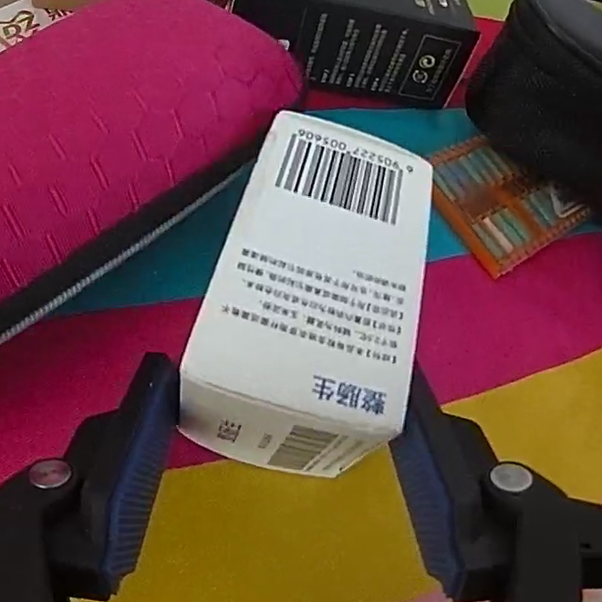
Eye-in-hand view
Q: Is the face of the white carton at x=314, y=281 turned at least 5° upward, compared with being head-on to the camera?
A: yes
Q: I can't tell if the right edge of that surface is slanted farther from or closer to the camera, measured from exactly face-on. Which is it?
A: farther
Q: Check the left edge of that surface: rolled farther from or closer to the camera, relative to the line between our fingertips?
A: closer
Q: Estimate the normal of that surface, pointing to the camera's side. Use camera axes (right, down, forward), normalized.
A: [0.20, -0.43, -0.88]
